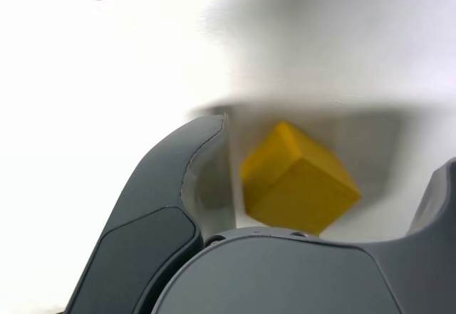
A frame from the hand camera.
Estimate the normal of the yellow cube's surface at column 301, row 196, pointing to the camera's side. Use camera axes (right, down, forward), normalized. [0.02, 0.47, -0.88]
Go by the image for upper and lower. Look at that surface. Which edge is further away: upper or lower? lower
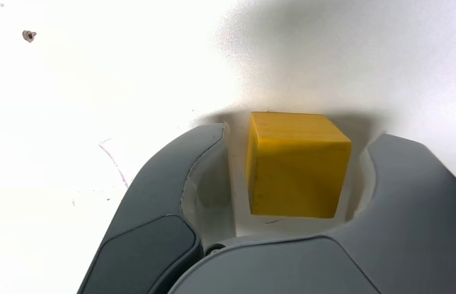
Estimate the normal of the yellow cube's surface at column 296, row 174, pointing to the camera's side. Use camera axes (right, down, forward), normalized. [-0.03, 0.31, -0.95]
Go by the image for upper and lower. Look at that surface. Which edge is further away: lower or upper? lower
